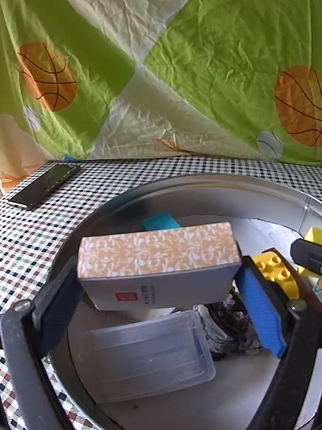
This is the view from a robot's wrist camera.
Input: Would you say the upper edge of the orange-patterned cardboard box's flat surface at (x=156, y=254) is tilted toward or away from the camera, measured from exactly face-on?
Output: Away.
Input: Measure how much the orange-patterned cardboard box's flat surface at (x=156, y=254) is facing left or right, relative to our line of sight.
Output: Left by 4 deg.
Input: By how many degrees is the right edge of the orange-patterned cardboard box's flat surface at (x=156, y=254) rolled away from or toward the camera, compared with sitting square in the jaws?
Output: Toward by 4 deg.
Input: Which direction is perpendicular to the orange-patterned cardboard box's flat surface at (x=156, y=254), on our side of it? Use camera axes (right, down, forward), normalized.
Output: [-0.05, -0.64, -0.77]
